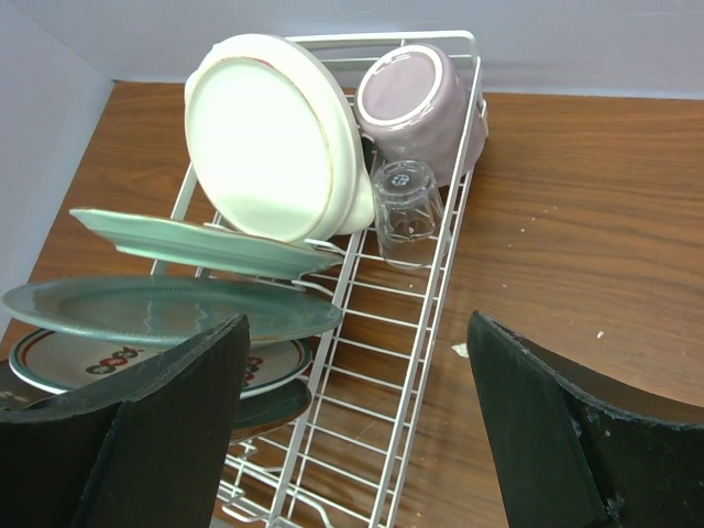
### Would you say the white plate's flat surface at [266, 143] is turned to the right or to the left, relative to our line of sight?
left

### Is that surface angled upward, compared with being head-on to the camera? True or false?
false

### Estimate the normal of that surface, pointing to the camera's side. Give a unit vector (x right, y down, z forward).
x=-0.50, y=0.42, z=-0.76

